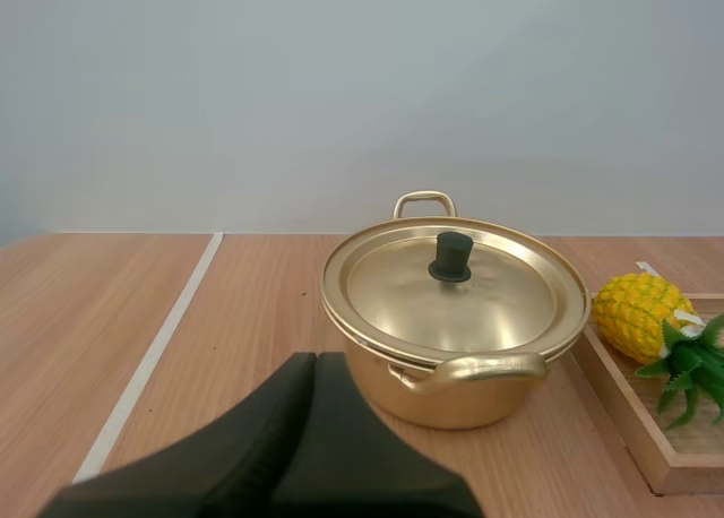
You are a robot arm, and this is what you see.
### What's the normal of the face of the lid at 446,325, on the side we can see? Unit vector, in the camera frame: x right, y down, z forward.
[-0.01, -0.85, -0.52]

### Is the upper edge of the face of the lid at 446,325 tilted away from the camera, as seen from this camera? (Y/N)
Y

